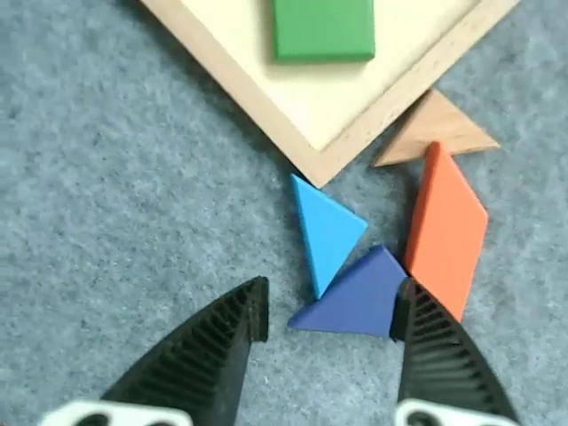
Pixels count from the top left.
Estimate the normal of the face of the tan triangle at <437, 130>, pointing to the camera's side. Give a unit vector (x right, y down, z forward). x=0.04, y=0.17, z=-0.98
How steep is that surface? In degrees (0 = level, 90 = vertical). 3°.
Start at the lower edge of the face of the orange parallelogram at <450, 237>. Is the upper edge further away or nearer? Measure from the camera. Nearer.
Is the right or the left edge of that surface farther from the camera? The right edge.
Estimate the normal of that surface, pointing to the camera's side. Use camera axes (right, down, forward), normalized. x=0.09, y=0.22, z=-0.97
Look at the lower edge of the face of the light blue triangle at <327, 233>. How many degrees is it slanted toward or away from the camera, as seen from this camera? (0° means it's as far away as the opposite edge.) Away from the camera by 10°.
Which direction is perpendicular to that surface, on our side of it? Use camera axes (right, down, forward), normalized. x=0.05, y=0.11, z=-0.99
